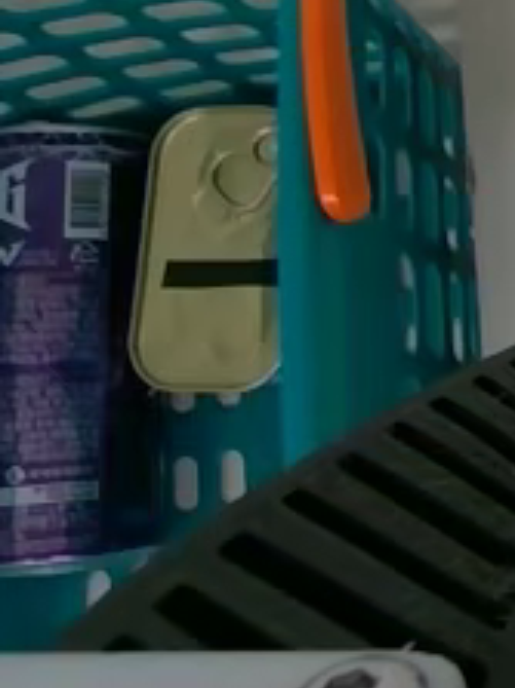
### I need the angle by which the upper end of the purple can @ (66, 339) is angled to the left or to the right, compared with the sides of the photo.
2 degrees to the left

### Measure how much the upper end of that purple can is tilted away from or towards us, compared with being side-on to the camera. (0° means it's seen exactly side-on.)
2 degrees away from us

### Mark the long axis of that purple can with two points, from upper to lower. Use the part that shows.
(58, 124) and (75, 557)

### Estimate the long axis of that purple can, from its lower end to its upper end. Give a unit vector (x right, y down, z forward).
x=-0.07, y=-1.00, z=0.02

